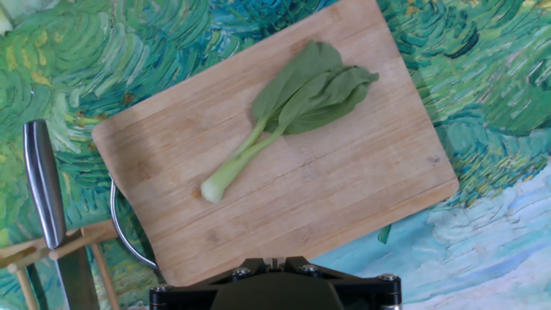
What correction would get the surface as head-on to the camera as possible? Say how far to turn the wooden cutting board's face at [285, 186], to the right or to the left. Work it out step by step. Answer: Normal (right, down, forward): (-0.04, 0.07, -1.00)
Result: turn it to the right by 1 degree
